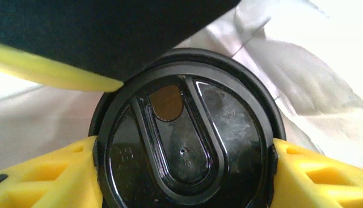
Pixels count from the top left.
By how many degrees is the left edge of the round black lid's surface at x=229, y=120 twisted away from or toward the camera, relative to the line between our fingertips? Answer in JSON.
{"direction": "toward", "degrees": 1}
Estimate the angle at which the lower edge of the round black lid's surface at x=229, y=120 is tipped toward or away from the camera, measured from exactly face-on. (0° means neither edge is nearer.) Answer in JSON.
{"direction": "away", "degrees": 5}
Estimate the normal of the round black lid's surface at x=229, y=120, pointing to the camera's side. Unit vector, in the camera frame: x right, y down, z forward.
[0.00, 0.01, -1.00]
